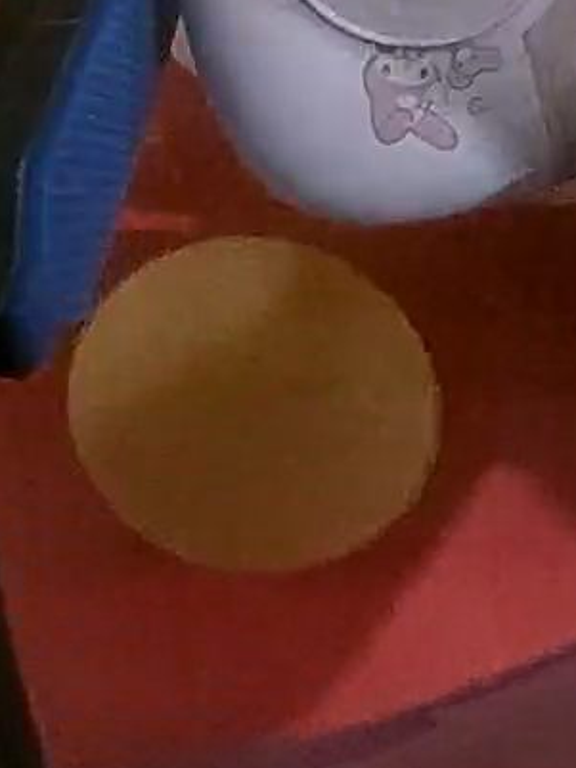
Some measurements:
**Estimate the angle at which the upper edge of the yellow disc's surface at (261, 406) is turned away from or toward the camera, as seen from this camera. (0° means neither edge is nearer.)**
toward by 3°

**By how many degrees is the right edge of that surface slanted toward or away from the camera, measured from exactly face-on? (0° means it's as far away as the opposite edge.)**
toward by 2°

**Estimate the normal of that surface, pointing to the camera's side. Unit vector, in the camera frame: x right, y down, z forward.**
x=-0.01, y=0.03, z=-1.00

